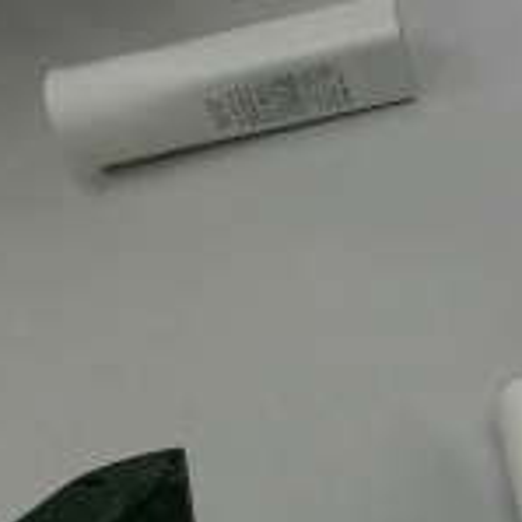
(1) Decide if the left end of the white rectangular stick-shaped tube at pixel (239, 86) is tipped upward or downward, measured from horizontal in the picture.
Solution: Downward
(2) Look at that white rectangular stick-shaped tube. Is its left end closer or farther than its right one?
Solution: Farther
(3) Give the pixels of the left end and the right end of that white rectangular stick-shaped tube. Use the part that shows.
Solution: (54, 122) and (408, 54)
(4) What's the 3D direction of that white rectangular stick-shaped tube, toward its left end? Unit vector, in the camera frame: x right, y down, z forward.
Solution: x=-0.95, y=0.21, z=0.25
